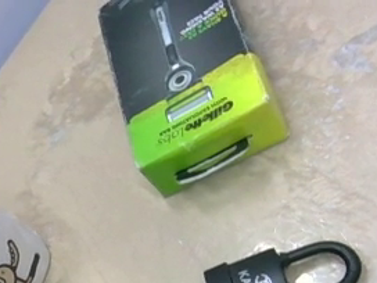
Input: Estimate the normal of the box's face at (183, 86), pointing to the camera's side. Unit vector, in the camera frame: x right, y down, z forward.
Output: (-0.38, -0.50, -0.78)
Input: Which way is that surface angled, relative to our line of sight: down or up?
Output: Up.
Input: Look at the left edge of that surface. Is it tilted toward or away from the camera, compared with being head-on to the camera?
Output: Away.
